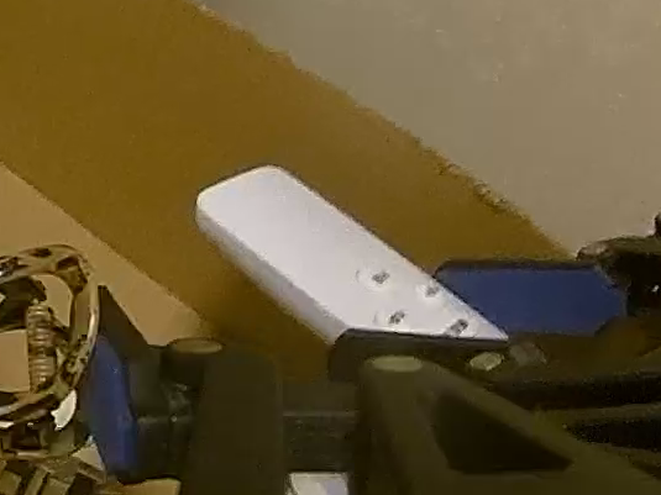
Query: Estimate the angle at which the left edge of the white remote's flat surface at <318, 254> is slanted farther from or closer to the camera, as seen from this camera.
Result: closer to the camera by 14 degrees
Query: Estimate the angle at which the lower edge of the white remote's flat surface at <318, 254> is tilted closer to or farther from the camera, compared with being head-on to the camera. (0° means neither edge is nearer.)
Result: closer to the camera by 42 degrees
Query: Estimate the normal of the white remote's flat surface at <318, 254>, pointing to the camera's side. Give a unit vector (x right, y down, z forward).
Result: (0.19, -0.67, -0.72)
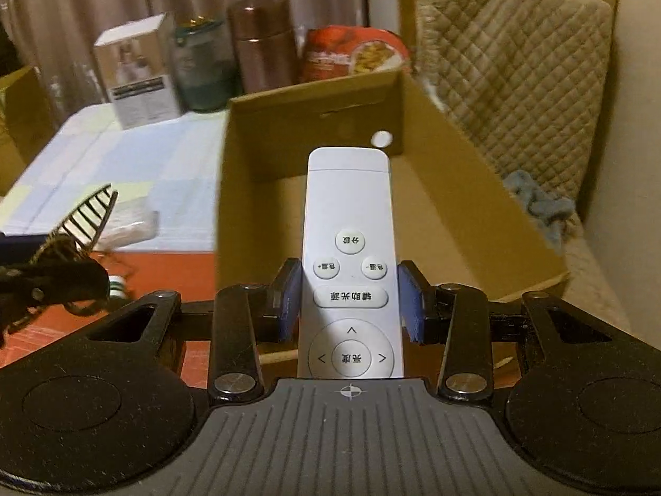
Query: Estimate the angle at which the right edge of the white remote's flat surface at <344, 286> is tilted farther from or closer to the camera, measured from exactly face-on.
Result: 0 degrees
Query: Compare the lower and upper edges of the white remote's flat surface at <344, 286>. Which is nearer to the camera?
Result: the lower edge
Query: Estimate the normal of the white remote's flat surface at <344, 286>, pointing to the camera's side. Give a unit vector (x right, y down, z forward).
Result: (-0.02, -0.52, -0.85)
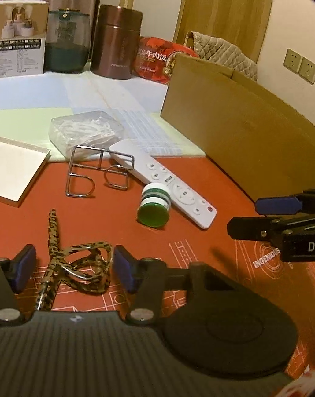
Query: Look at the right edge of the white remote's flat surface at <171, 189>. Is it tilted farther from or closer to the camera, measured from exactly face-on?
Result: farther from the camera
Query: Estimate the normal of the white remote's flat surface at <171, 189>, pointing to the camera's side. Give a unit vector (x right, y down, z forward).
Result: (0.39, -0.60, -0.69)
